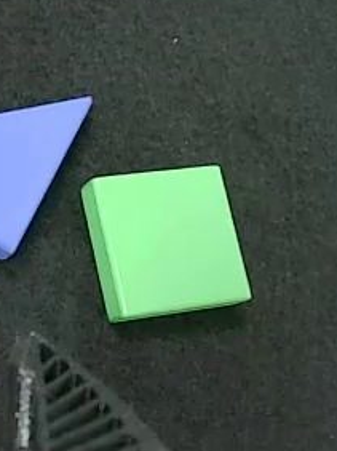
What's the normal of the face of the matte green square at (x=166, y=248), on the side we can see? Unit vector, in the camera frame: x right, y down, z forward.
(0.48, -0.28, -0.83)
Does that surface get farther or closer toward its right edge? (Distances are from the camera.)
farther
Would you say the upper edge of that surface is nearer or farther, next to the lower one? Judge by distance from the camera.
farther
